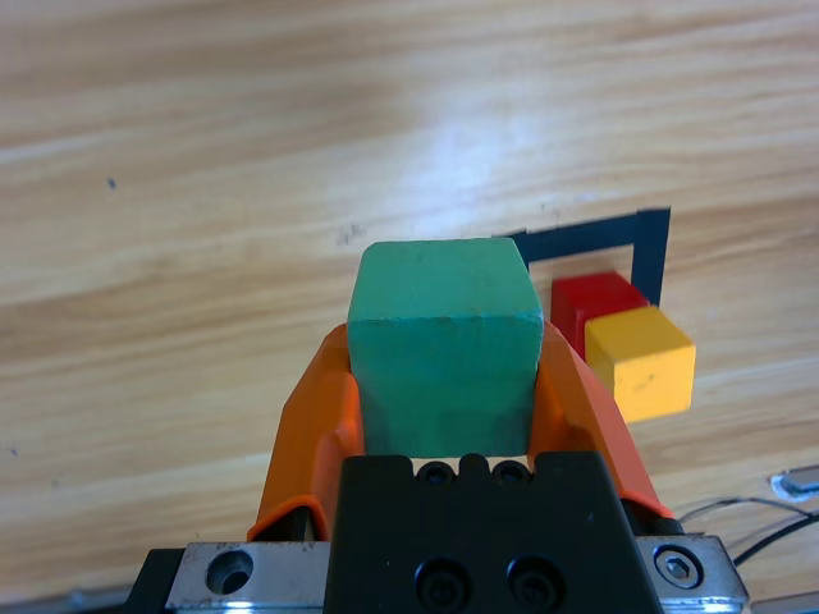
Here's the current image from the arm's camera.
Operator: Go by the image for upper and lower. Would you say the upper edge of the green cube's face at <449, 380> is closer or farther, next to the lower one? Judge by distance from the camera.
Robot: Closer
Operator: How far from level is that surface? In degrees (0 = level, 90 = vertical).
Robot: 6 degrees
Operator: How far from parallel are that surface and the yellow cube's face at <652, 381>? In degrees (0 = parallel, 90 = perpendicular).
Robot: 7 degrees
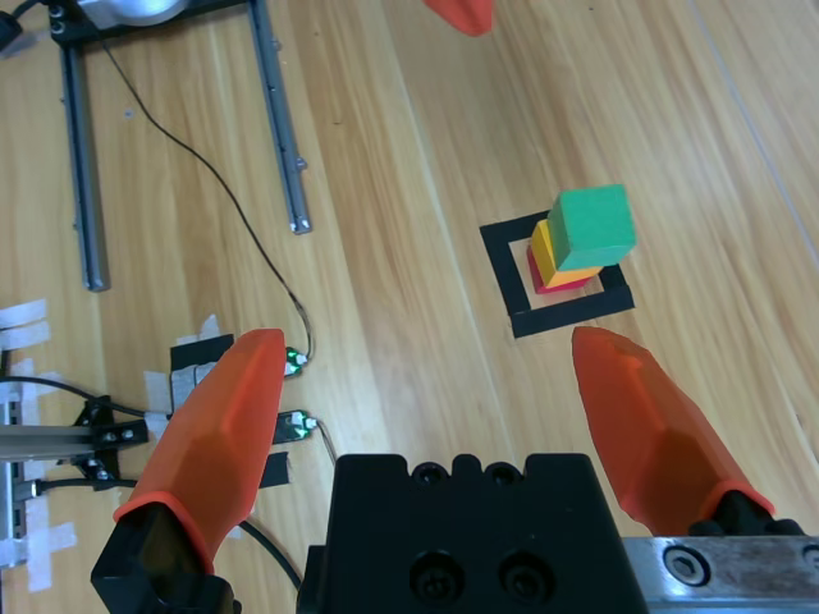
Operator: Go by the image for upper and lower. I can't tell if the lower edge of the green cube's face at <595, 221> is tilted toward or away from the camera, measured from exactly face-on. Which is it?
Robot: Toward the camera
